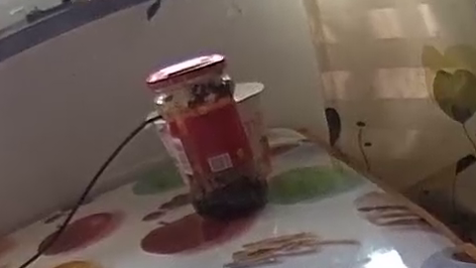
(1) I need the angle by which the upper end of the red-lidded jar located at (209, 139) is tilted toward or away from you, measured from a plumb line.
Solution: 0°.
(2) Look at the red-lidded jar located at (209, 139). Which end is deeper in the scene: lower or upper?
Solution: Lower.
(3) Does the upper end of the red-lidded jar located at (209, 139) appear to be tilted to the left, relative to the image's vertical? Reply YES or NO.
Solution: YES
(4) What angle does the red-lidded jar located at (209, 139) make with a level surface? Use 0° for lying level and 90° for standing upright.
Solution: 89°.
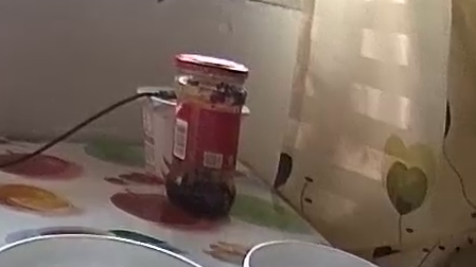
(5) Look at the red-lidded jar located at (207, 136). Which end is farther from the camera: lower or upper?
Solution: Lower.
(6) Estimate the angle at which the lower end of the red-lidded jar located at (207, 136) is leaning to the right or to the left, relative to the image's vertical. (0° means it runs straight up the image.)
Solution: Left by 8°.
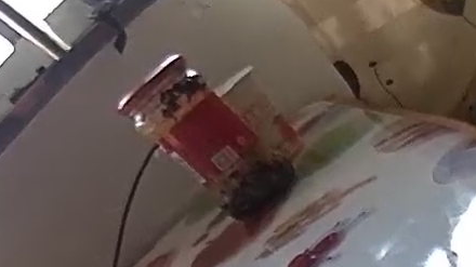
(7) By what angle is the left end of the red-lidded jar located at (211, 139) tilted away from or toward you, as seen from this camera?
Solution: Toward by 6°.
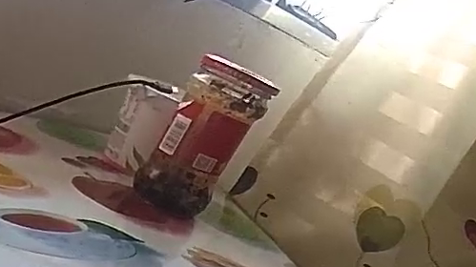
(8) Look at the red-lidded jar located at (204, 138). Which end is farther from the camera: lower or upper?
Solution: Lower.
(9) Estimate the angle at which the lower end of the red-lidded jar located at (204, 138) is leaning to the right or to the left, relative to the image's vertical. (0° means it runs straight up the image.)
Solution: Left by 30°.
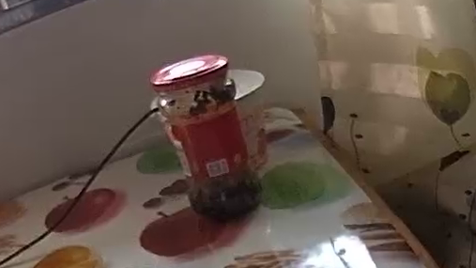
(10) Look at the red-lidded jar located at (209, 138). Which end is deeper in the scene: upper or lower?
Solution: Lower.
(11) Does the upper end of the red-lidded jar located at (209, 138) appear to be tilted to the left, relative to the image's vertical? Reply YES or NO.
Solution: YES
